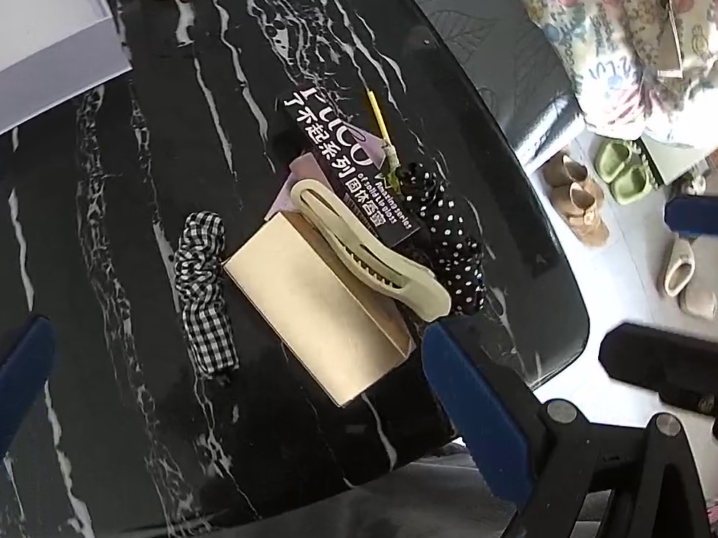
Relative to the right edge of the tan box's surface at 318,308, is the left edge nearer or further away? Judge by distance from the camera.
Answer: Further away
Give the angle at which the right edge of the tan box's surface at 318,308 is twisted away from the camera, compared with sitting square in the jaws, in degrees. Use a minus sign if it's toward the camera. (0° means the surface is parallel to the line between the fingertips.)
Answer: -25
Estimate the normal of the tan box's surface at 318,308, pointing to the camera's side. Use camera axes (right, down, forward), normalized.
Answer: (-0.14, 0.09, -0.99)
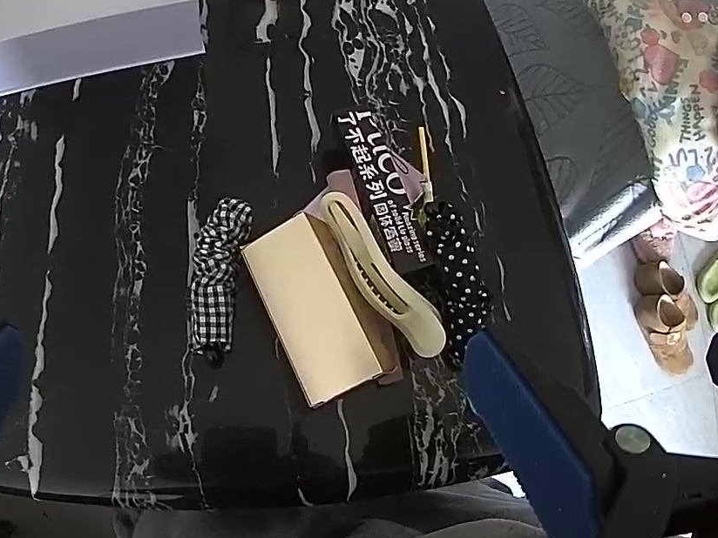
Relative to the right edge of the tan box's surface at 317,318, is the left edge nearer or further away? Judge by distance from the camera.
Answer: Further away
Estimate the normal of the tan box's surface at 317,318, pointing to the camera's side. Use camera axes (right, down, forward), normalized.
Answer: (-0.25, -0.09, -0.96)
